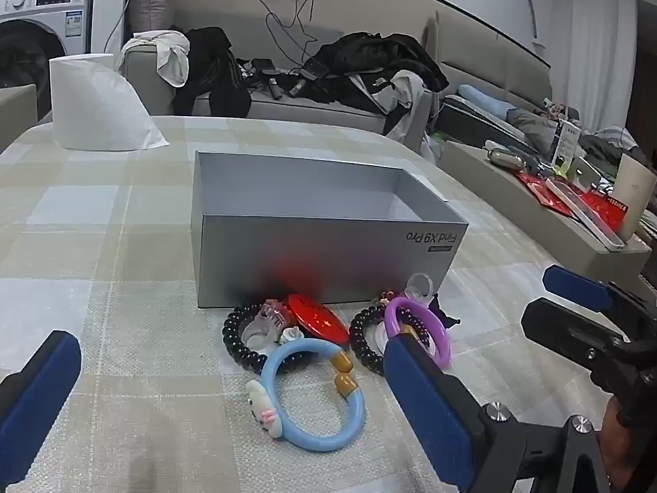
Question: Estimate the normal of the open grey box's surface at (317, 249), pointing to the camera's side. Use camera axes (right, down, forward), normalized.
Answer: x=0.35, y=0.53, z=-0.77

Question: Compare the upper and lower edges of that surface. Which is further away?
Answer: lower

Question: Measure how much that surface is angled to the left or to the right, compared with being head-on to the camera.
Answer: right by 23 degrees

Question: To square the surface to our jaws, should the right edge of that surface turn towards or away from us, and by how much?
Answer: turn it towards us by 6 degrees

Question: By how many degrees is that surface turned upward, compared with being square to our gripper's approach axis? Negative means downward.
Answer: -16

